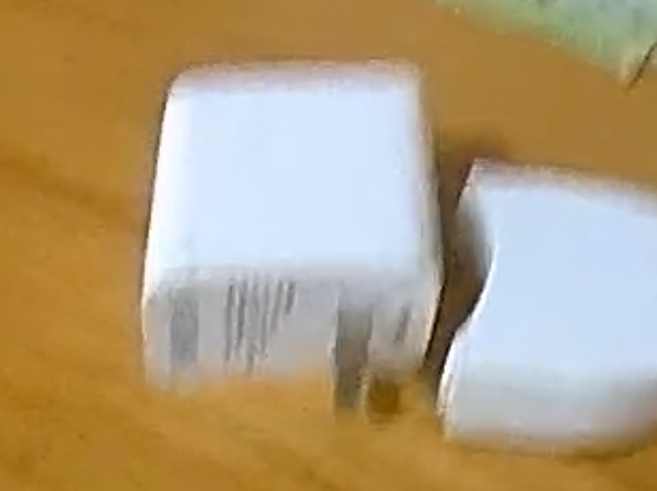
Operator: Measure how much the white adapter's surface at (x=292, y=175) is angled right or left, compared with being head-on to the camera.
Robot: right by 1 degree
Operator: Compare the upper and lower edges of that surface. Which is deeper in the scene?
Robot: upper
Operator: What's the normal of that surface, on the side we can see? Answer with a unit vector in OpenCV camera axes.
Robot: x=0.03, y=-0.68, z=-0.73
